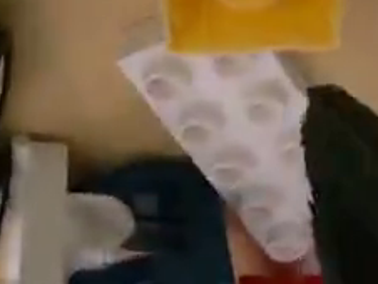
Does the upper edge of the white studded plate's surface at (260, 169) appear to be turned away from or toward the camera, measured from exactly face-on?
toward
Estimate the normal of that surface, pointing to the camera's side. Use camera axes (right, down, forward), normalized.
(-0.08, 0.75, -0.65)
